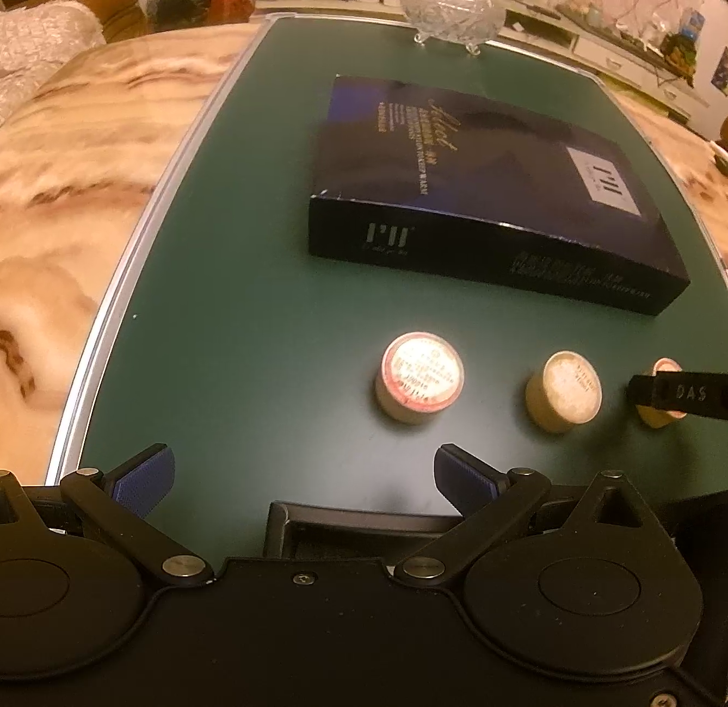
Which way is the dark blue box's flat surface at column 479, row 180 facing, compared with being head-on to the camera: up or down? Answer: up
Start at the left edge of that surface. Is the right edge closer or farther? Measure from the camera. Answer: farther
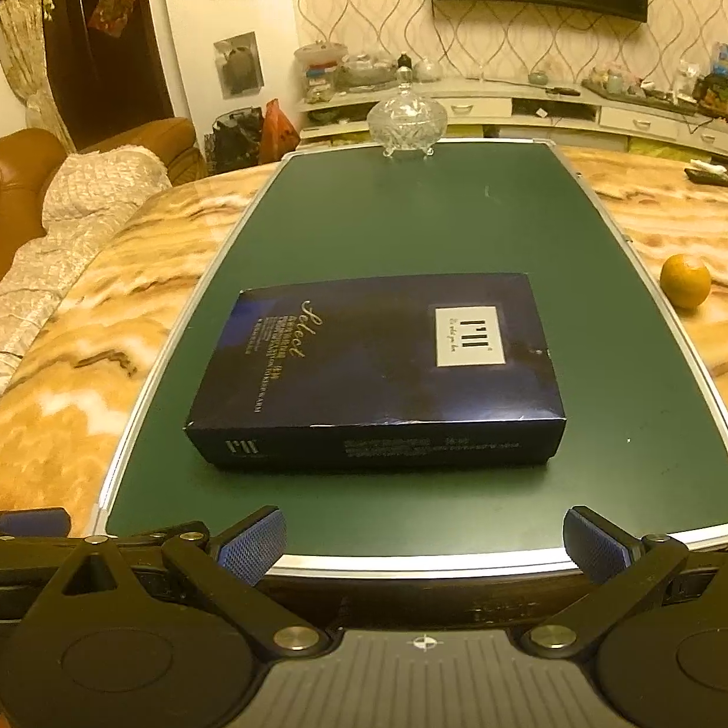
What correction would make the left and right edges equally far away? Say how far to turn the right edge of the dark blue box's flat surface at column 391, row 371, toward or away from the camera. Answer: turn it away from the camera by 8 degrees
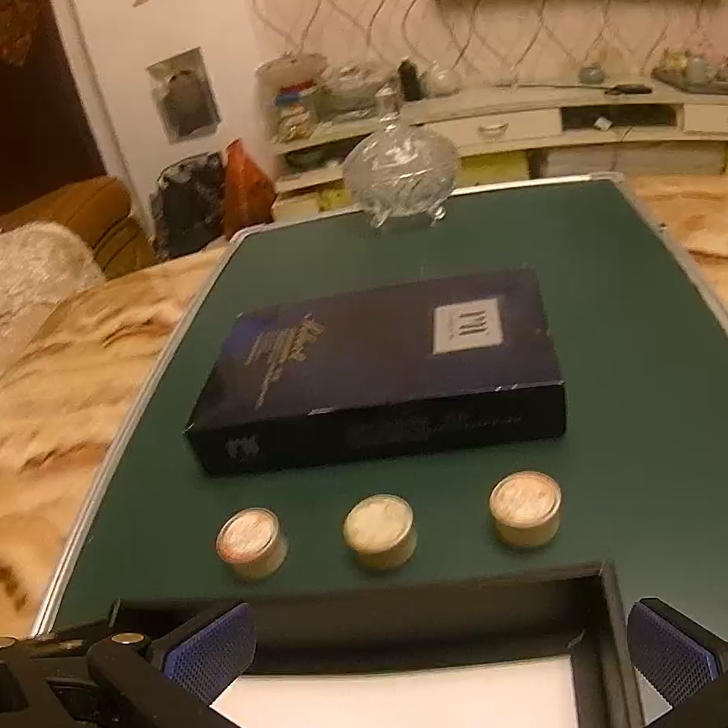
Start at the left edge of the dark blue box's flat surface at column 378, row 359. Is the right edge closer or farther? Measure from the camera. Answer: closer
